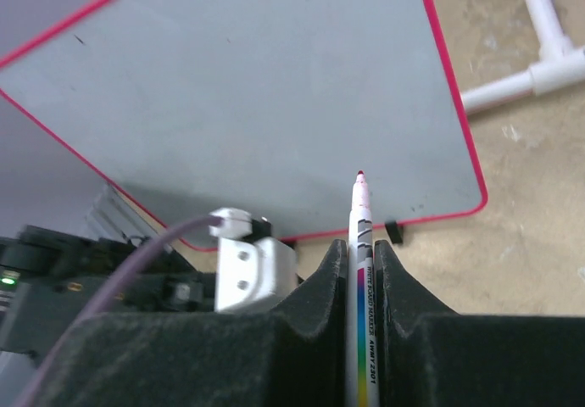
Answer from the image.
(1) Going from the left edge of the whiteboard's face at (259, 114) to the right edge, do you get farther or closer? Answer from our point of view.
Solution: Closer.
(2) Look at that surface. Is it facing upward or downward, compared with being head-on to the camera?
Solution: Down.
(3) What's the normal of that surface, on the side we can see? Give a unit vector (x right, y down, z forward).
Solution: [-0.31, 0.74, -0.60]
